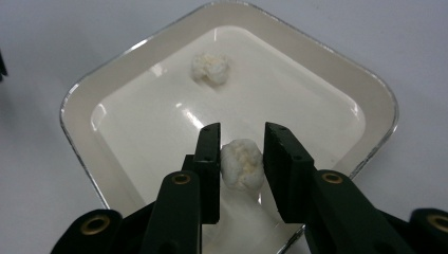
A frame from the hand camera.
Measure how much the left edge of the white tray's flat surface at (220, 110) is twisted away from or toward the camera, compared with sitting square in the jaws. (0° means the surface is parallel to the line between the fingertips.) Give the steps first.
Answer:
Normal (right, down, forward): [-0.10, -0.51, -0.86]
Line between the fingertips: [1.00, 0.01, 0.01]
Result: Away from the camera by 6 deg.
